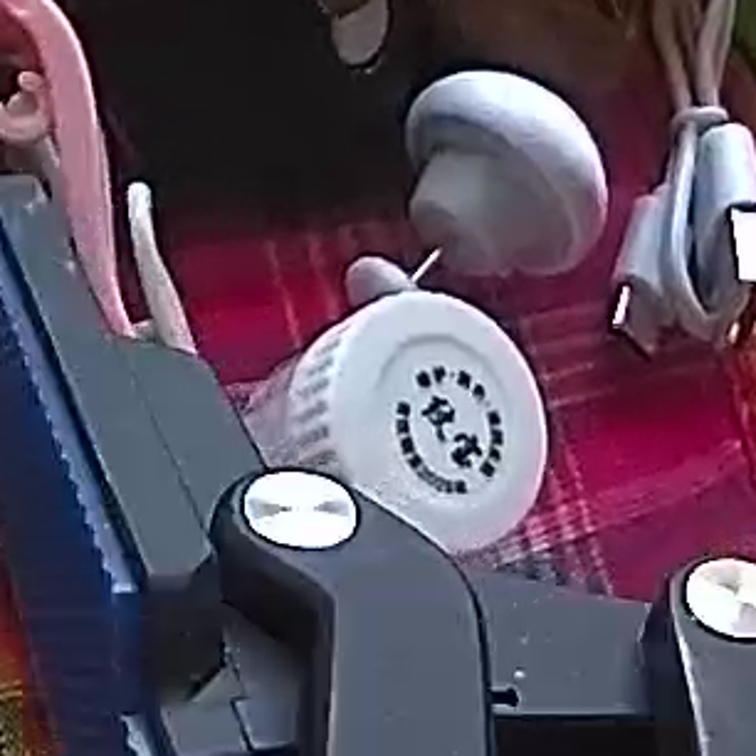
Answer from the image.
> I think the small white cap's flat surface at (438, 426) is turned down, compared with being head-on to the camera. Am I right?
no
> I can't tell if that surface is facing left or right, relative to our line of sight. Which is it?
right
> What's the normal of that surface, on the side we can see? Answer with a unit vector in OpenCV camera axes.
[0.56, -0.33, -0.76]
